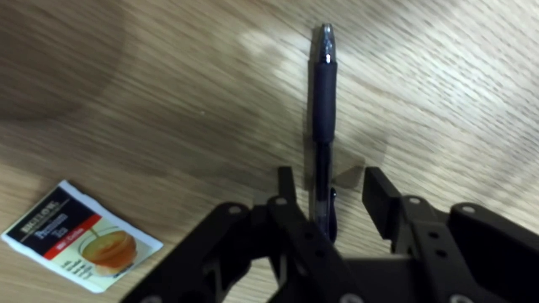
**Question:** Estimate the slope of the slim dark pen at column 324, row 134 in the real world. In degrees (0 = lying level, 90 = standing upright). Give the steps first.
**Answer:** Ends: upper column 326, row 24; lower column 322, row 240
Axis, lower to upper (right, down, forward): [-0.07, -0.88, -0.48]
Up: [0.10, 0.47, -0.88]
Result: 0°

